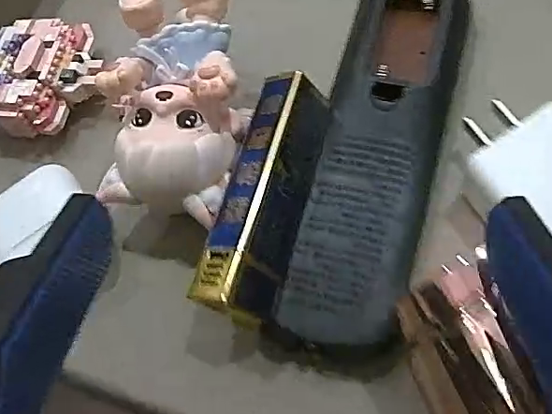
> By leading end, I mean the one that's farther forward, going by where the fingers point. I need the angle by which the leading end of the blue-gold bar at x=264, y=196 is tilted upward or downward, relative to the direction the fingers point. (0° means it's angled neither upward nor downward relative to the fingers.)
Up by 37°
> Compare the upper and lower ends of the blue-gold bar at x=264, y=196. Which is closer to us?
Lower
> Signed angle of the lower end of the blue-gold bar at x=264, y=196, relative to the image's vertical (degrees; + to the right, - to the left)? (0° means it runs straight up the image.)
-17
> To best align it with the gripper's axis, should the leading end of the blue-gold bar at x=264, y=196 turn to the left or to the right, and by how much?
Turn it left by 17°
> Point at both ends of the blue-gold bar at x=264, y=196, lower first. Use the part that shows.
x=227, y=318 and x=301, y=72
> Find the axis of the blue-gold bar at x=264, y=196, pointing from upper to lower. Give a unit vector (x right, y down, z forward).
(-0.26, 0.89, -0.37)
